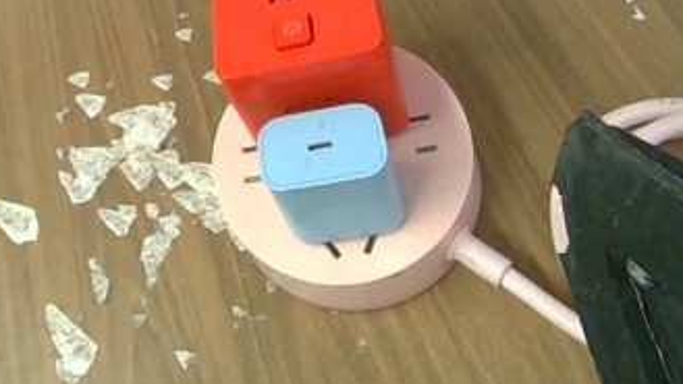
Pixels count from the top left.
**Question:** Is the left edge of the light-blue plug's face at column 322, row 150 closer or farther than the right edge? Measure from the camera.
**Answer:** Farther.

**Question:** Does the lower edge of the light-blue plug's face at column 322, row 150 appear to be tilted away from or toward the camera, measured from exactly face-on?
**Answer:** Toward.

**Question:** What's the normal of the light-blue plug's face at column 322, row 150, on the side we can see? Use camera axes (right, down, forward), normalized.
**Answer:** x=-0.19, y=-0.39, z=-0.90

